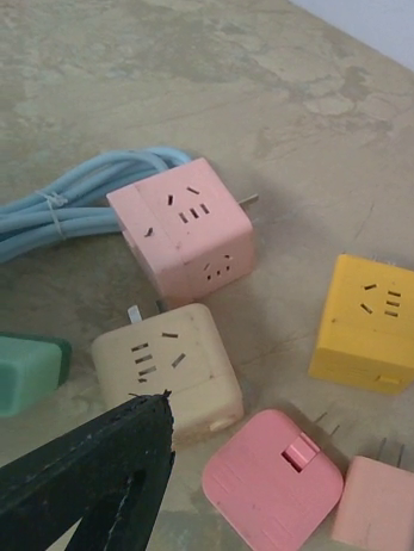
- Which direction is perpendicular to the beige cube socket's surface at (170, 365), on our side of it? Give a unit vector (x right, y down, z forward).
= [-0.09, -0.45, -0.89]
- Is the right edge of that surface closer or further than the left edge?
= Closer
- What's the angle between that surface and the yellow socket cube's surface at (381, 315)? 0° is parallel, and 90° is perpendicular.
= 1°
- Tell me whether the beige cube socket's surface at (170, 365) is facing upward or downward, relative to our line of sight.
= Up
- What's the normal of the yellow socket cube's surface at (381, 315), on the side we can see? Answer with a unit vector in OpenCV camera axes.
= [-0.10, -0.45, -0.89]
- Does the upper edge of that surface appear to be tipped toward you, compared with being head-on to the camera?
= No
